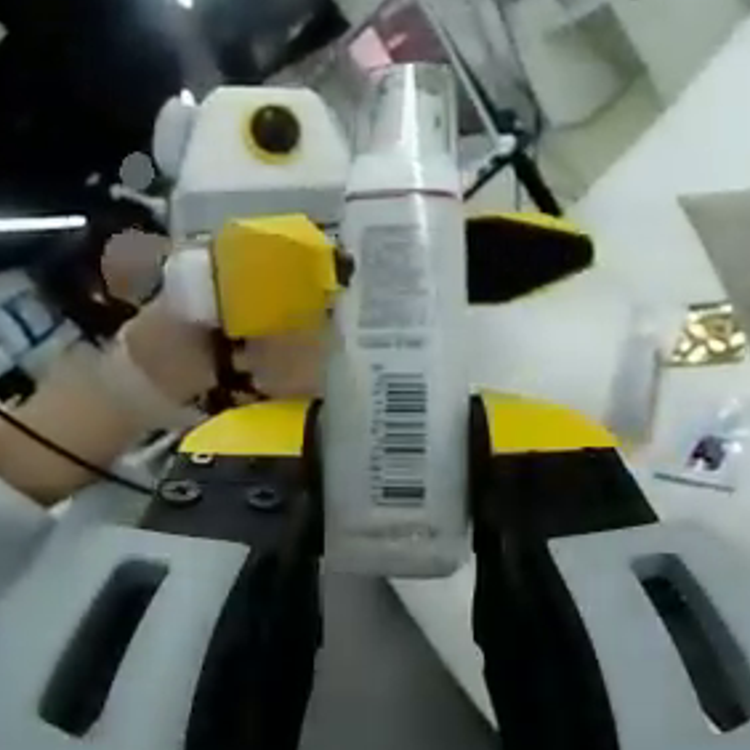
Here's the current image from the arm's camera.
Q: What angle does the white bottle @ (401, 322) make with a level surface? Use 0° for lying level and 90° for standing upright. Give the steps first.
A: Ends: upper (410, 65); lower (391, 575)
Axis, lower to upper (right, down, forward): [0.05, -0.98, 0.18]
Up: [-0.58, -0.72, -0.39]
Result: 37°
